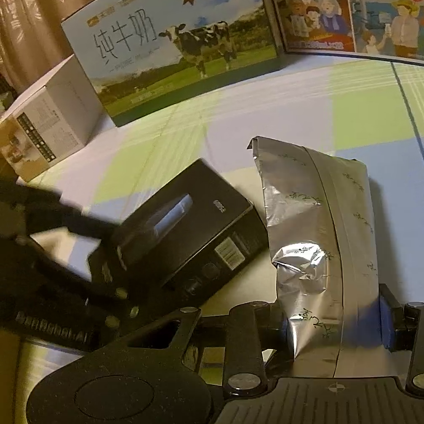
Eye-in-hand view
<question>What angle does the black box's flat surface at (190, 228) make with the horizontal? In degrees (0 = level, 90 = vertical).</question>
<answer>5°.</answer>
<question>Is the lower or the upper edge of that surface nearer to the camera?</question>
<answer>Lower.</answer>
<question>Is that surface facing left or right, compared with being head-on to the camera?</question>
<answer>Left.</answer>
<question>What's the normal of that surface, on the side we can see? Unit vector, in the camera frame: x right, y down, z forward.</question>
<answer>x=-0.34, y=-0.62, z=-0.71</answer>
